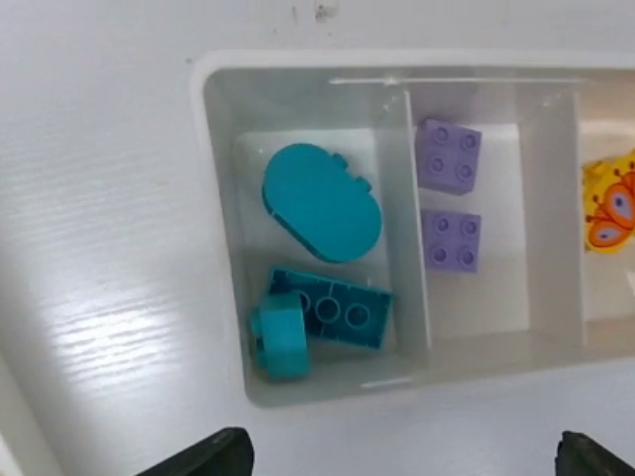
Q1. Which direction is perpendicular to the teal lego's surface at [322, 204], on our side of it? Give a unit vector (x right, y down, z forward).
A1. [0.11, -0.04, -0.99]

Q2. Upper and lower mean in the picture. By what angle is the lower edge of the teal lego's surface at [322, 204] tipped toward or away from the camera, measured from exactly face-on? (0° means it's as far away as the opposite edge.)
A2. Toward the camera by 5°

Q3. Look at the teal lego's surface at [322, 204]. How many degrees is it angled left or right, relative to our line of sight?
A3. Right by 7°

